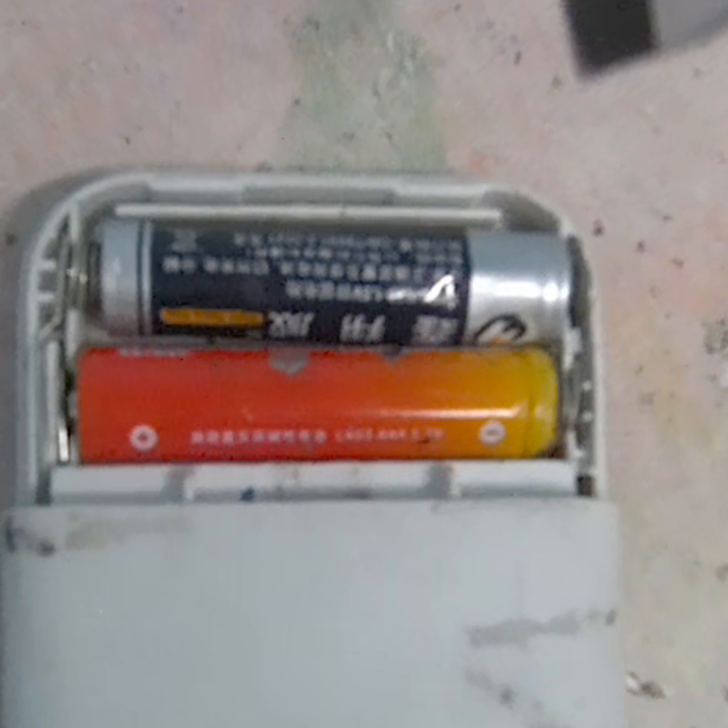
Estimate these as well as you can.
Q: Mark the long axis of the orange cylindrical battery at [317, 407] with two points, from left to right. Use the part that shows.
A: [75, 407] and [558, 408]
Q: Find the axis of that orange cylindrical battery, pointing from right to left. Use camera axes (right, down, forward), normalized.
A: [-0.99, -0.01, -0.15]
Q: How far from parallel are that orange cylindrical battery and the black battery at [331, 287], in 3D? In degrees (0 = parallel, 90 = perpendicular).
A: 2 deg
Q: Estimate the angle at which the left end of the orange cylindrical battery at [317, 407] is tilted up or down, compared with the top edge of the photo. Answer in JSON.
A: {"direction": "none", "degrees": 0}
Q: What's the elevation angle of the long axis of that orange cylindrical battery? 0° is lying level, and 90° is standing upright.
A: 1 deg
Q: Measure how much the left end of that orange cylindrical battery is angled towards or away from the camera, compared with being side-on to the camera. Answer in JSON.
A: {"direction": "towards", "degrees": 7}
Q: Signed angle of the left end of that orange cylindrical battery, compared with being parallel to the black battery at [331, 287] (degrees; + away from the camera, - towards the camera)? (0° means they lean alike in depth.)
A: -2
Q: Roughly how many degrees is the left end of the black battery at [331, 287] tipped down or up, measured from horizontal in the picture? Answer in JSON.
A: {"direction": "up", "degrees": 1}
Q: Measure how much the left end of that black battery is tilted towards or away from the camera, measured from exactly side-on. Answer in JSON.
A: {"direction": "towards", "degrees": 5}
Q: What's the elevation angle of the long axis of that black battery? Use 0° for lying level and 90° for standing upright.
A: 0 deg
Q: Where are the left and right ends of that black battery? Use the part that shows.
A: [88, 281] and [575, 293]
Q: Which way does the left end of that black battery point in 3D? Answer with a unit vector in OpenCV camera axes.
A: [-0.99, -0.02, -0.12]
